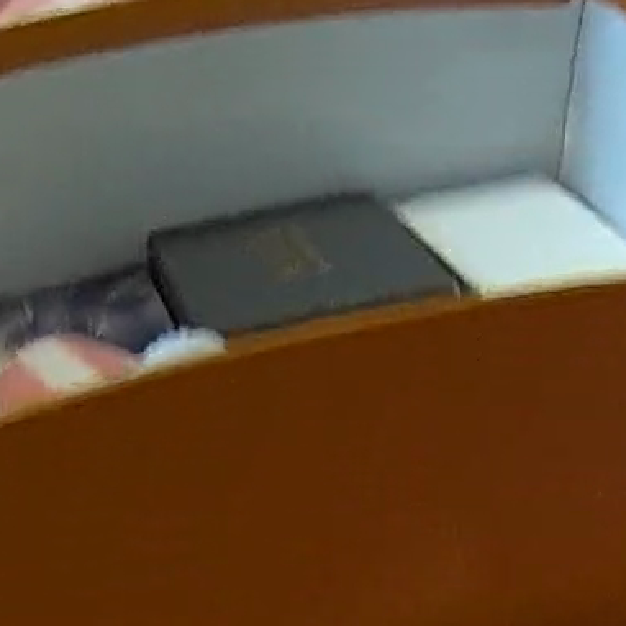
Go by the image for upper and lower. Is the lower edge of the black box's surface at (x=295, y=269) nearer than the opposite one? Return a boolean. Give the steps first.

Normal (right, down, forward): [-0.02, -0.86, -0.51]
Result: true

